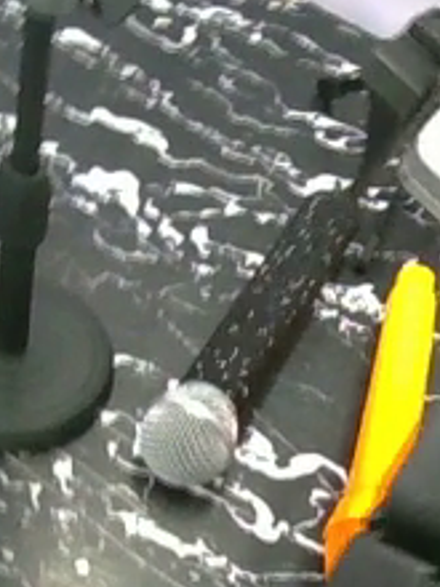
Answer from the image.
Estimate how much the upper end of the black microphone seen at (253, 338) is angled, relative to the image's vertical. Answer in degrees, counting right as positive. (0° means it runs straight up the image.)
32
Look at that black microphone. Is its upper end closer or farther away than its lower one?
Farther away
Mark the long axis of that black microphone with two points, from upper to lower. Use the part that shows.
(345, 188) and (163, 483)
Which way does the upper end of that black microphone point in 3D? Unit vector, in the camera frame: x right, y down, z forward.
x=0.40, y=-0.57, z=0.72
